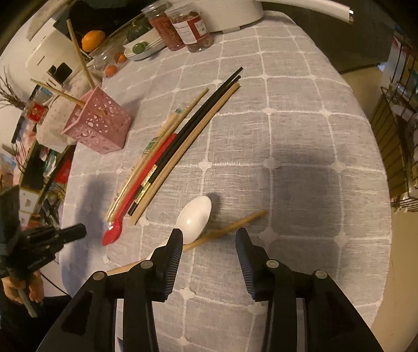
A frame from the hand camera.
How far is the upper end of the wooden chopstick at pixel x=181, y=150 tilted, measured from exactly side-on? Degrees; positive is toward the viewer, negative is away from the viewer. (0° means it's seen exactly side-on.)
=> -8
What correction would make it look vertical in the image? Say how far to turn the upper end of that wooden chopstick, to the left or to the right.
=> turn it to the left by 38 degrees
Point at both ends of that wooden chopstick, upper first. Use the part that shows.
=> x=238, y=83 and x=131, y=222
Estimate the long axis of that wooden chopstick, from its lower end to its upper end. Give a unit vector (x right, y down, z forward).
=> (0.59, -0.80, 0.07)
